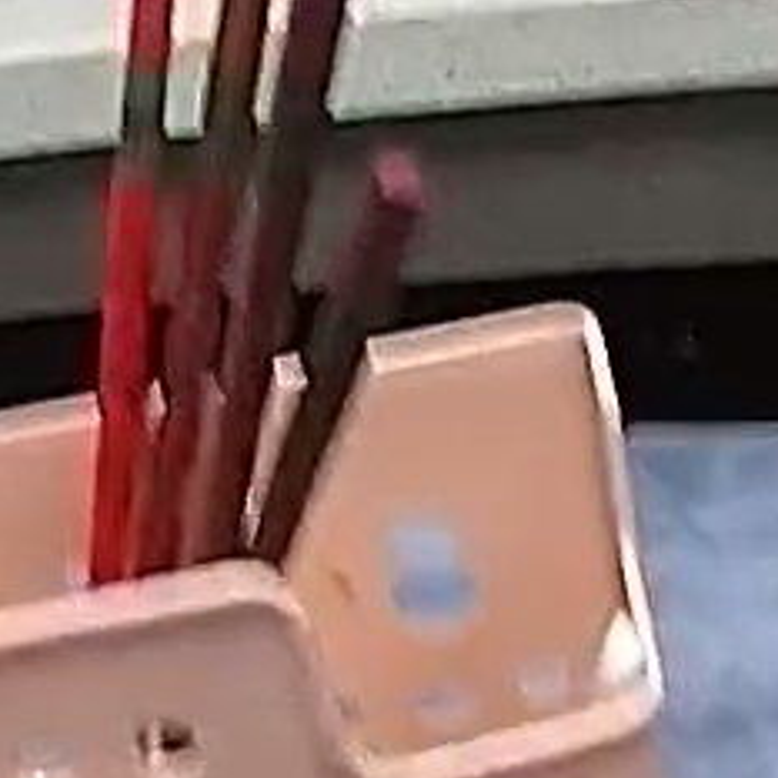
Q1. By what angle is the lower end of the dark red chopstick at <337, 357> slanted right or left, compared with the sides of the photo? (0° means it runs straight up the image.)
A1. 19 degrees left

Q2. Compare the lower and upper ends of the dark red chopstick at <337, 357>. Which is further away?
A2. lower

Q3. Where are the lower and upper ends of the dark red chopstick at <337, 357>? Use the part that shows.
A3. <265, 560> and <409, 154>

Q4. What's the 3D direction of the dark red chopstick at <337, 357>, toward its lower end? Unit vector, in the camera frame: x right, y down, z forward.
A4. [-0.27, 0.70, 0.67]

